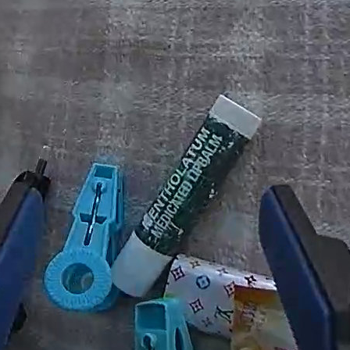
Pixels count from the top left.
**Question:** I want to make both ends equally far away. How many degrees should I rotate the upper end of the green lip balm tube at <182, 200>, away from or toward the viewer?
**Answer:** Turn it away from the viewer by 9°.

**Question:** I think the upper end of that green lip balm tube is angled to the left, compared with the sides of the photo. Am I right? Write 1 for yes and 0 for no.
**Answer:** 0

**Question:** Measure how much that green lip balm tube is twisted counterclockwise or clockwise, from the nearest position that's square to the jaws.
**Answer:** CW by 33°.

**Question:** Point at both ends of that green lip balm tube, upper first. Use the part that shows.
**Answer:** <241, 106> and <120, 293>

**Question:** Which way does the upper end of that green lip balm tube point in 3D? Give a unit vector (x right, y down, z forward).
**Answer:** (0.53, -0.84, -0.11)

